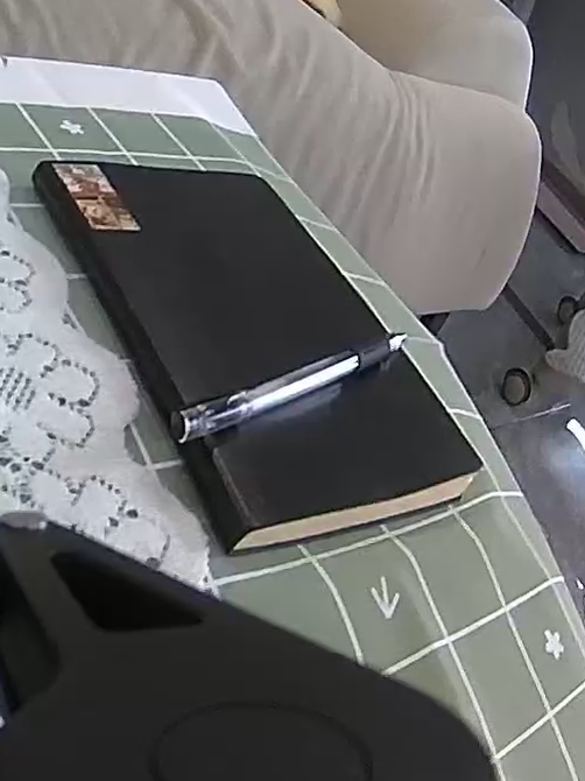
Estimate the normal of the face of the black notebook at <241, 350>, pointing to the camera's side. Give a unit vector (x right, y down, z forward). (0.47, -0.69, -0.55)
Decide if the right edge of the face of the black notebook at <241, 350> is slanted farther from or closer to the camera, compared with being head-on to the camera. Farther.
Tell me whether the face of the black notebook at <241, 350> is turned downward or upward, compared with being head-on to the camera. Up.
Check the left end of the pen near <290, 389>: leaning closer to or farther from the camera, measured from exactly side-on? Closer.
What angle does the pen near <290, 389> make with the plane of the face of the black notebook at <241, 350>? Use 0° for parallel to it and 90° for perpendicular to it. 0 degrees.
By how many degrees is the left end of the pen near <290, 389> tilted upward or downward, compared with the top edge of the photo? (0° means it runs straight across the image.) Down by 21 degrees.
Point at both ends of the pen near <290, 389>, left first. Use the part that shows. <175, 431> and <402, 343>
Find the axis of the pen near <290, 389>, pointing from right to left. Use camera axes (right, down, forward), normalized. (-0.60, 0.20, -0.77)
